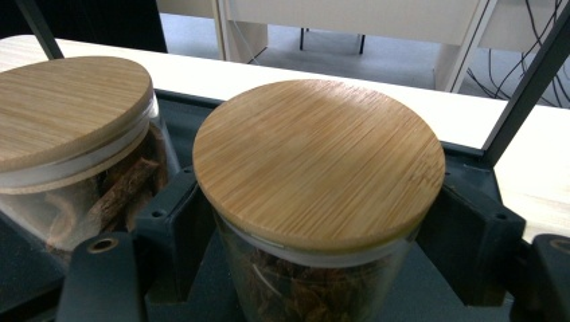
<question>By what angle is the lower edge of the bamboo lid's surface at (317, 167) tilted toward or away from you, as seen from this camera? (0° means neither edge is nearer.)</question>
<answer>46 deg toward</answer>
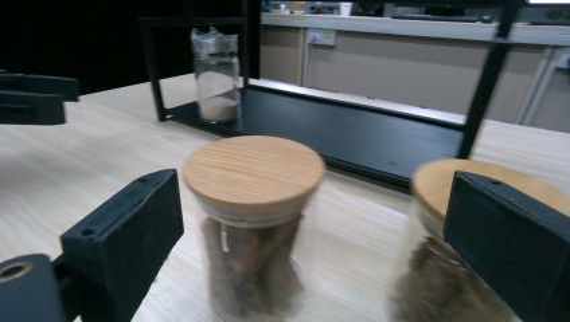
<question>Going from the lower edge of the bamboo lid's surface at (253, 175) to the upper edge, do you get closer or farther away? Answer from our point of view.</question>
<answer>farther away</answer>
